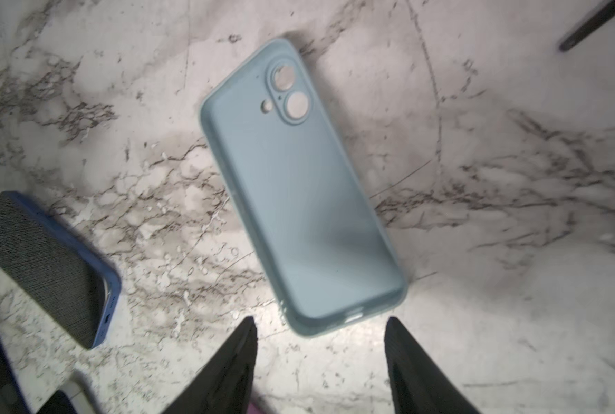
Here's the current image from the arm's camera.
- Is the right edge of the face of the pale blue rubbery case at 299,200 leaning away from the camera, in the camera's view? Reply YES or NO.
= NO
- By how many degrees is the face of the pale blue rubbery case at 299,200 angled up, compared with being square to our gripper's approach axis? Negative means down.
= 23
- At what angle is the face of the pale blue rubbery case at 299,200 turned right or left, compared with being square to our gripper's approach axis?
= Left by 18°.
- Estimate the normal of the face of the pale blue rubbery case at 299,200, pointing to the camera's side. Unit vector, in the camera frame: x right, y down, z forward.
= [-0.33, 0.09, -0.94]
